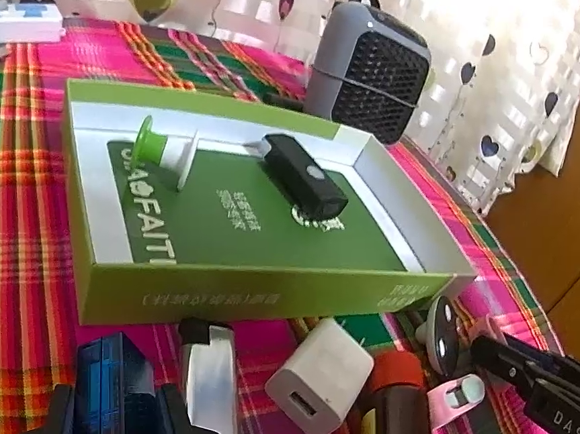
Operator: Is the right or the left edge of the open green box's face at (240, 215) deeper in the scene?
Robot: the right edge
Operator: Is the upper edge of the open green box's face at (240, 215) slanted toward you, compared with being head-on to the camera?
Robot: no
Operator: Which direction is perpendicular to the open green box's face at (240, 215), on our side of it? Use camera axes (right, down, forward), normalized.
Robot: (0.45, -0.72, -0.53)
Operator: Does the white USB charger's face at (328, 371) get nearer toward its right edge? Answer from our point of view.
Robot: no
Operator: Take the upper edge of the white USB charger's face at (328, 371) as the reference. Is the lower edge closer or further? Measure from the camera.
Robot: closer
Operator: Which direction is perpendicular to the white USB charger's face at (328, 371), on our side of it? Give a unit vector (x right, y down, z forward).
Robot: (0.46, -0.72, -0.52)
